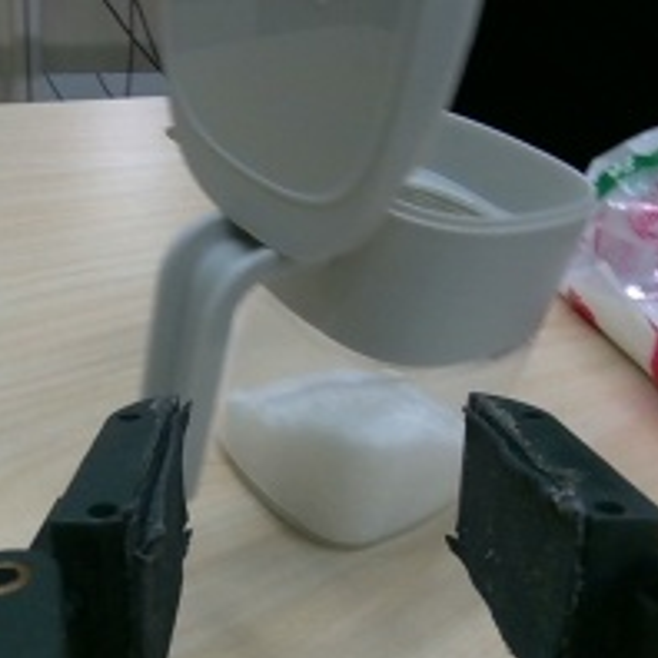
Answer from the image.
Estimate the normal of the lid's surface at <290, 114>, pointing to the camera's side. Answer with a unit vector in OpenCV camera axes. (-0.72, 0.22, -0.66)
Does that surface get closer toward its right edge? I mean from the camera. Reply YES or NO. YES
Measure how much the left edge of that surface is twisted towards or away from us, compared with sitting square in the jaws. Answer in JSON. {"direction": "away", "degrees": 50}
